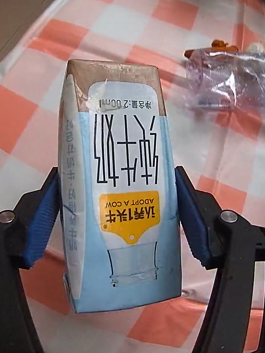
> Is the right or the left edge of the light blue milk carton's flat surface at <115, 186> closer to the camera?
the left edge
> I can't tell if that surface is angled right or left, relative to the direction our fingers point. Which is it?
right
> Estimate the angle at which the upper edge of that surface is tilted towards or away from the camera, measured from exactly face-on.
away from the camera by 3 deg
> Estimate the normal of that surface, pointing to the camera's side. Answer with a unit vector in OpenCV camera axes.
[0.30, -0.09, -0.95]
